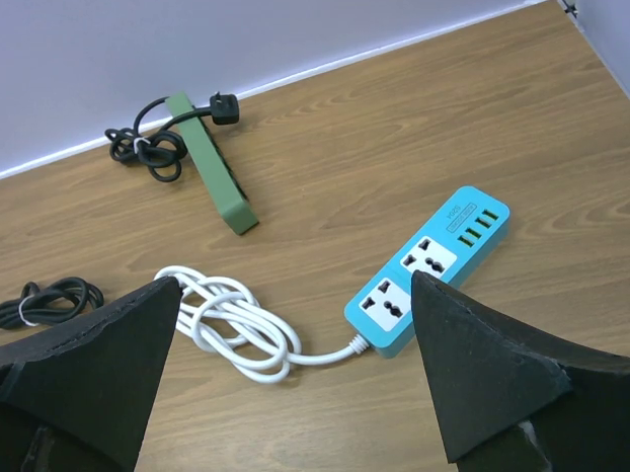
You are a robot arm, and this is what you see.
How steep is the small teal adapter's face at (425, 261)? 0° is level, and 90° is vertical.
0 deg

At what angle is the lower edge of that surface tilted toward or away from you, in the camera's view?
toward me by 26 deg

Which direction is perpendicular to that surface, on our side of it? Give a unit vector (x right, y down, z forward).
x=-0.31, y=-0.49, z=-0.82

